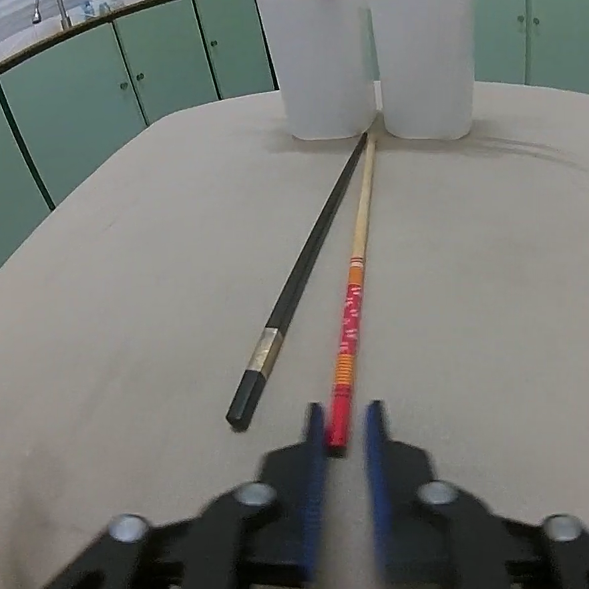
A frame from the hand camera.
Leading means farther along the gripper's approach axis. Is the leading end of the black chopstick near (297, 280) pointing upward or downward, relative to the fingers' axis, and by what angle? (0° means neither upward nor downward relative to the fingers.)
32 degrees upward

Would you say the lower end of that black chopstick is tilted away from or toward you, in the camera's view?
toward me

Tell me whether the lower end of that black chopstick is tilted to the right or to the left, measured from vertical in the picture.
to the left

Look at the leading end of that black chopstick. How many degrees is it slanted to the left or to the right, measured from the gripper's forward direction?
15 degrees to the right

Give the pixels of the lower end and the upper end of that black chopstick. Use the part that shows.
(233, 430) and (366, 133)

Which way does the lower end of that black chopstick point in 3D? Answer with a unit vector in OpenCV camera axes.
x=-0.30, y=0.68, z=-0.67

